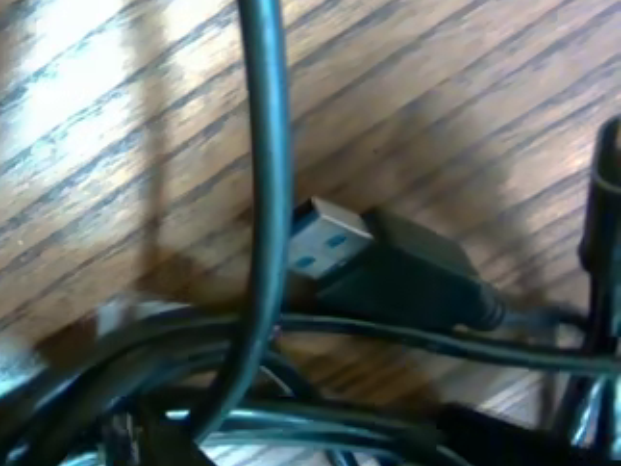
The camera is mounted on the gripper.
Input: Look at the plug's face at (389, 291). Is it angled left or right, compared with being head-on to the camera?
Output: right
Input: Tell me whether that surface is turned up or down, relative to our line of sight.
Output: down
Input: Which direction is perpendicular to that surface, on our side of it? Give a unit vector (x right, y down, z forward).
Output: [0.38, 0.65, -0.66]
